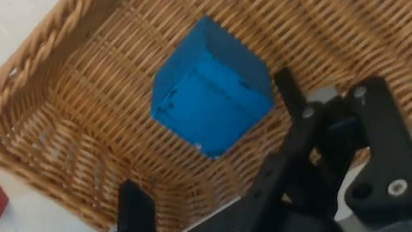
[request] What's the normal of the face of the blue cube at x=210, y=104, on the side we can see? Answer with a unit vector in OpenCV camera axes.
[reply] (-0.01, 0.54, -0.84)
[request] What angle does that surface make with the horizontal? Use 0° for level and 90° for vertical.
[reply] 2°.
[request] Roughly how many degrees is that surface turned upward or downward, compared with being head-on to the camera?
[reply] 32° down.
